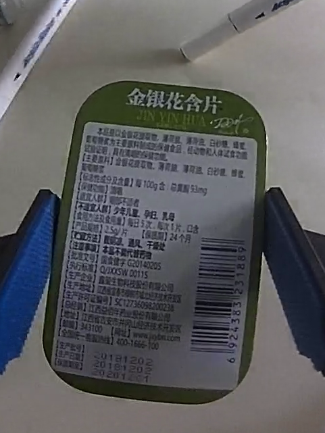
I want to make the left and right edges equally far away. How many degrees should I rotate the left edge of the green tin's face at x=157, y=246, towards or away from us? 0°.
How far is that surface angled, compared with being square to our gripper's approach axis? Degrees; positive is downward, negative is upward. -39
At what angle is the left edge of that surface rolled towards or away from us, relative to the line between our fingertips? 1° away from us.
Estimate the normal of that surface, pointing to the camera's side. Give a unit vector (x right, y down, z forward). x=0.01, y=-0.13, z=-0.99
